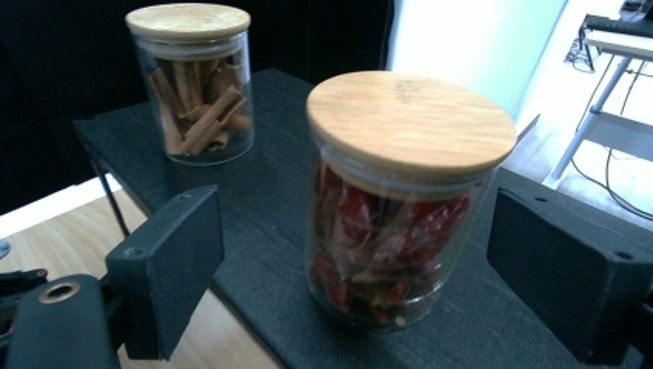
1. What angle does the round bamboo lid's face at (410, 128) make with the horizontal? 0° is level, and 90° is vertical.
1 deg.
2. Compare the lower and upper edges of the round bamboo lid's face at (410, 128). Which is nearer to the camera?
The lower edge.
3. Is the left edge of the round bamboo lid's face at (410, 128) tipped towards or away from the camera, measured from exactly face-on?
Towards the camera.
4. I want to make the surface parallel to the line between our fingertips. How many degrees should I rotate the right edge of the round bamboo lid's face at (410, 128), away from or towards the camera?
Turn it towards the camera by 4 deg.
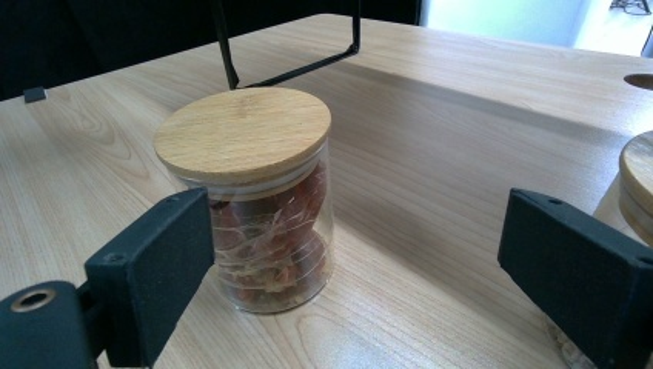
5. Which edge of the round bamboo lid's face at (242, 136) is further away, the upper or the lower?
The upper edge.
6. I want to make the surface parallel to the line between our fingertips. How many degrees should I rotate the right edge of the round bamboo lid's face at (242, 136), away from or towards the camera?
Turn it away from the camera by 3 deg.
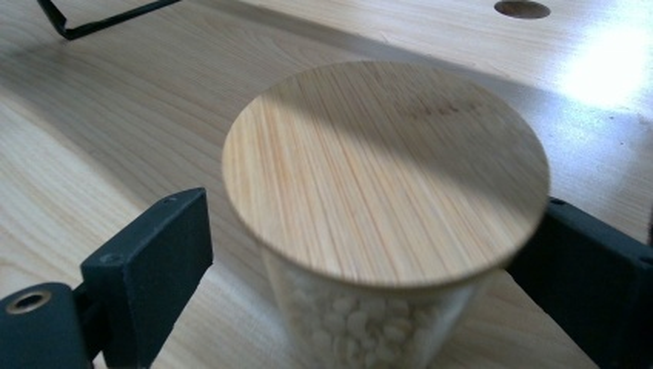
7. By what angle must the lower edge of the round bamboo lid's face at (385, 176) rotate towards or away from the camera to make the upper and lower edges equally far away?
Turn it away from the camera by 43 deg.
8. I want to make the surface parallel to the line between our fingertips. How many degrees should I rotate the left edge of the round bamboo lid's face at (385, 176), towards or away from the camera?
Turn it towards the camera by 3 deg.
